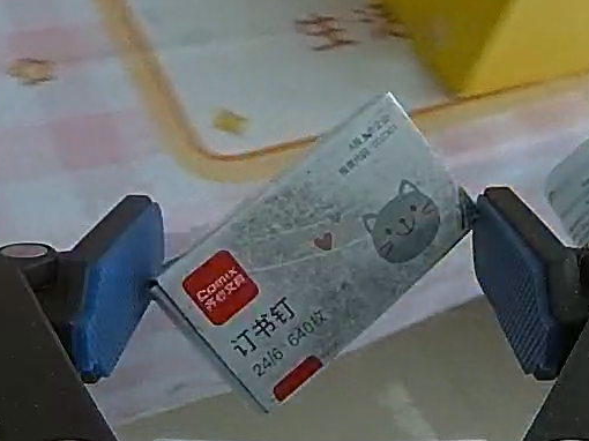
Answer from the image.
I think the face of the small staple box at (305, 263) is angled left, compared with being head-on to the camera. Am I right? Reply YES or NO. NO
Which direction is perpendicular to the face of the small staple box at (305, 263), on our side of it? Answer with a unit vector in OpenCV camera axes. x=0.21, y=0.07, z=-0.98
